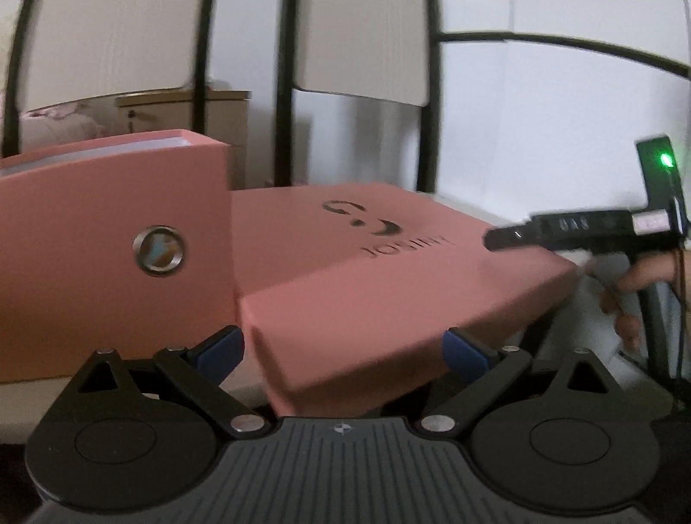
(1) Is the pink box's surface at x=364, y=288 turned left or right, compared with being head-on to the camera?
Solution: right
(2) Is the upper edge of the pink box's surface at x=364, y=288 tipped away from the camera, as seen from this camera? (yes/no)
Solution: yes
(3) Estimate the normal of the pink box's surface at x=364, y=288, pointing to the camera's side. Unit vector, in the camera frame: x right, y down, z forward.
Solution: x=0.08, y=-0.91, z=-0.41
